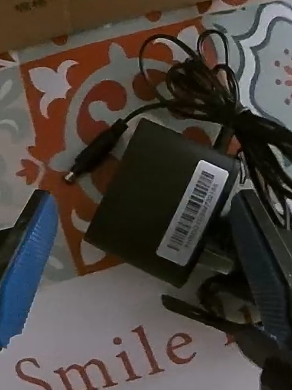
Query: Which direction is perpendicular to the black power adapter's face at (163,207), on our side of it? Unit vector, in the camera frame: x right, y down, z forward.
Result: (-0.04, 0.03, -1.00)
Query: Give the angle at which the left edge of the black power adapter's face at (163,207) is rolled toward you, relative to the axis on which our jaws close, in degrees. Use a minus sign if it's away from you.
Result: -4
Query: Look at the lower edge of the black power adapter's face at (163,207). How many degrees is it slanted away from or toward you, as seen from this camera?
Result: 3° away from me
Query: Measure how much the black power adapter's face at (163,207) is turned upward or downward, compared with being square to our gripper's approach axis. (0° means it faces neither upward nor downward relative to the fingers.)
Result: 28° upward
